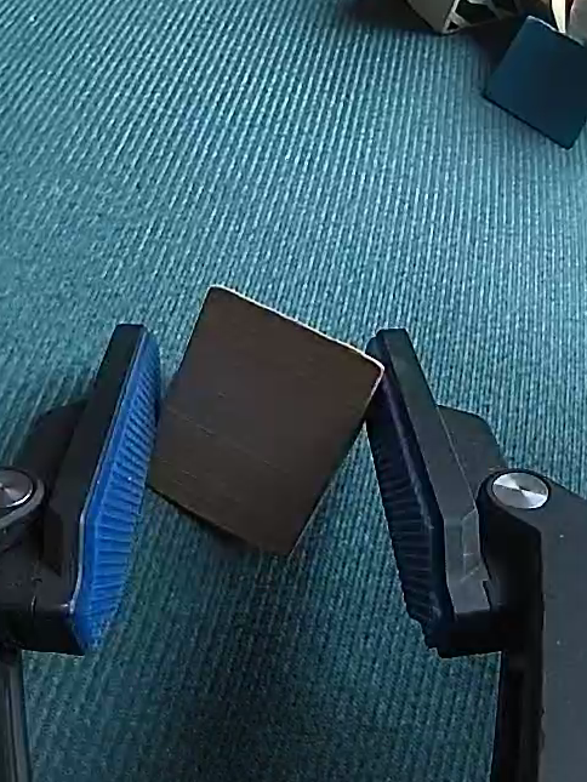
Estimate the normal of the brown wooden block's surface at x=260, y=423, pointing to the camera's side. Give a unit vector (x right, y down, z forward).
(-0.26, 0.28, -0.92)
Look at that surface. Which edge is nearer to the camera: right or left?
The right edge
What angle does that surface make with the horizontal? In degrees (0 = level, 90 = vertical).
48 degrees
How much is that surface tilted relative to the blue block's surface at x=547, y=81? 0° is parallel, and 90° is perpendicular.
3 degrees
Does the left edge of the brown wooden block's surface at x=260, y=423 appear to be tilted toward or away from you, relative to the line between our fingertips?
Away from me
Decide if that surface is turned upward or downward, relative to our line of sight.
Downward
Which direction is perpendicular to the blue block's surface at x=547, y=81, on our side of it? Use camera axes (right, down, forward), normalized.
(-0.31, 0.30, -0.90)
